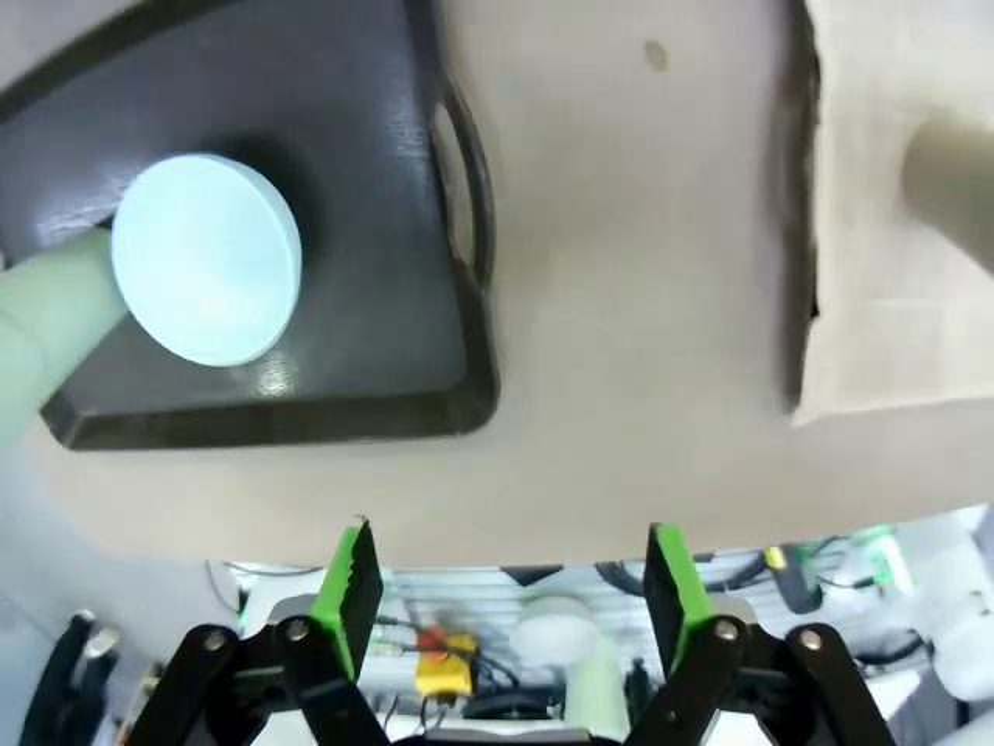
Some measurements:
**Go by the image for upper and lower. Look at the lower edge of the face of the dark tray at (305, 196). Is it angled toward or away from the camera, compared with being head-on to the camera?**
away

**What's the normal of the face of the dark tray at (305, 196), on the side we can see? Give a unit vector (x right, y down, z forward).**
[-0.07, 0.51, -0.86]

